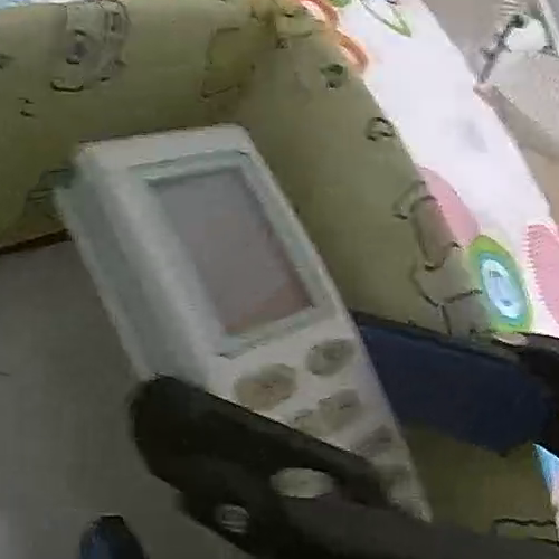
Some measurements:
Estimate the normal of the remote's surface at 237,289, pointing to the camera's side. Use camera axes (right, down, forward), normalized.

x=0.57, y=-0.45, z=-0.68

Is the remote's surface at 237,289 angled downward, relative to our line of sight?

no

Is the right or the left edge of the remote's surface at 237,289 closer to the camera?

the left edge

